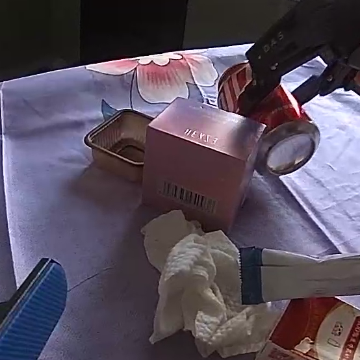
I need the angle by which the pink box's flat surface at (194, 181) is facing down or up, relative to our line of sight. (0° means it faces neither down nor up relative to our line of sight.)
down by 36°
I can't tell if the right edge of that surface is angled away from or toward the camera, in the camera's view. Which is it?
toward the camera
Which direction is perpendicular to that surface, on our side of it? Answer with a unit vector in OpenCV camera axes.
[-0.43, 0.53, -0.73]
